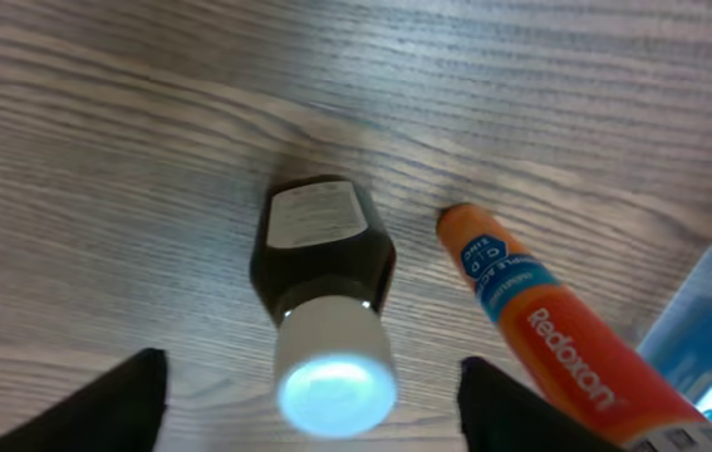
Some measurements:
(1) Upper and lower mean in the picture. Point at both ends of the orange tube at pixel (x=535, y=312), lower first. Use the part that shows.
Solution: (x=654, y=449) and (x=447, y=209)
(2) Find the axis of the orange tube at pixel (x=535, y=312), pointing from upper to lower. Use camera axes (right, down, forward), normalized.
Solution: (0.18, 0.47, -0.87)
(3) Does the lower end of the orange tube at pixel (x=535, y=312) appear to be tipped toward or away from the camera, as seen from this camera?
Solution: toward
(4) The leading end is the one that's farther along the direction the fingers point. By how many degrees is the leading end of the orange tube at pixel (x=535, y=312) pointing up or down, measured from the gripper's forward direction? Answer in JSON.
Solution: {"direction": "up", "degrees": 2}
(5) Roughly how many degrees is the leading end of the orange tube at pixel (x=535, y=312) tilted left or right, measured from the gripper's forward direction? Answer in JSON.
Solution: {"direction": "left", "degrees": 5}
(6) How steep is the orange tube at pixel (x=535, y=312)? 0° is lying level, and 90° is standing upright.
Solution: 86 deg
